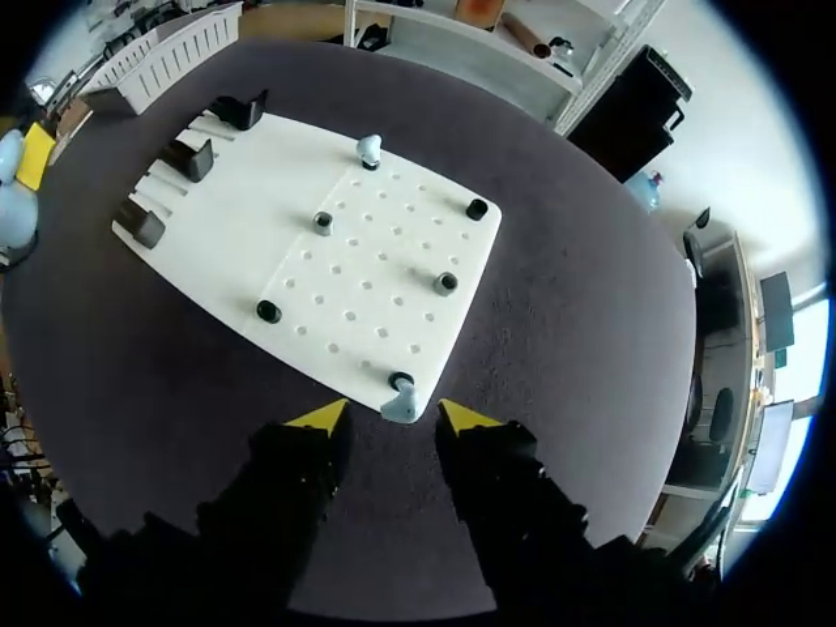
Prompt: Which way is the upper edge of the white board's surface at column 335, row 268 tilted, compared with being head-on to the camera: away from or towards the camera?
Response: away

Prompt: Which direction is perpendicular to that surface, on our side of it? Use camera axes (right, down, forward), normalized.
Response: (0.22, -0.19, -0.96)

